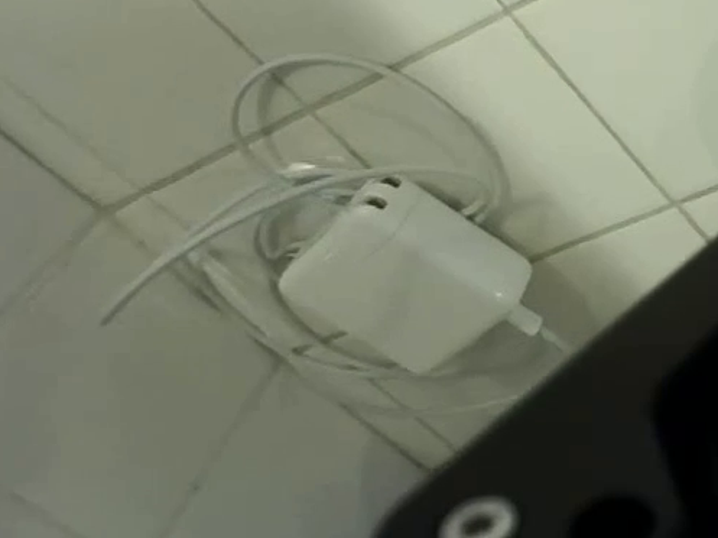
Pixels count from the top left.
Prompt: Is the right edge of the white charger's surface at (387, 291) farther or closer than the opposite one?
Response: Closer.

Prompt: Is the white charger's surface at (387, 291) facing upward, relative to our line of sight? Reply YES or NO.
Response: NO

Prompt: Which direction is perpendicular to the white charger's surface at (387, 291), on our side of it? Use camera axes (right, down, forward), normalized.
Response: [-0.36, 0.70, -0.62]

